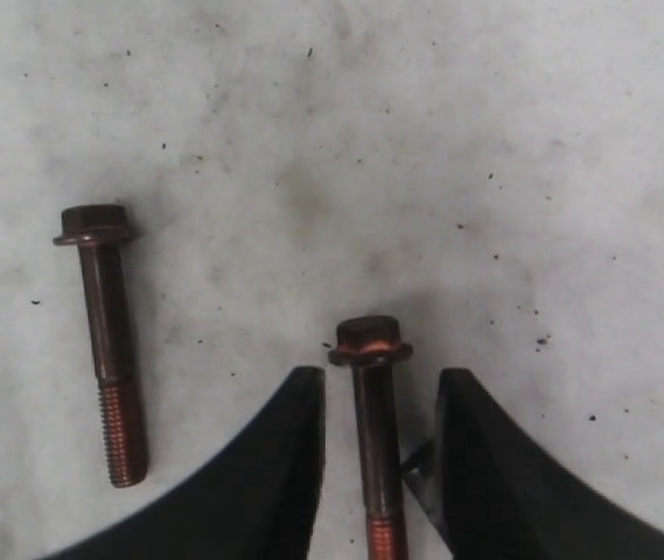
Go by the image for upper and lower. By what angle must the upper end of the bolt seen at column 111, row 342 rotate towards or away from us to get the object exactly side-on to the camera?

turn it away from us by 6°

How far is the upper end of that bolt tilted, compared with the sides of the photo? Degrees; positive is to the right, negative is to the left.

-8

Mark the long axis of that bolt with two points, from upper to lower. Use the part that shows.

column 92, row 205 and column 131, row 485

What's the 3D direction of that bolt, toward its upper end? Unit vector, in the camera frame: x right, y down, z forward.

[-0.13, -0.99, -0.06]

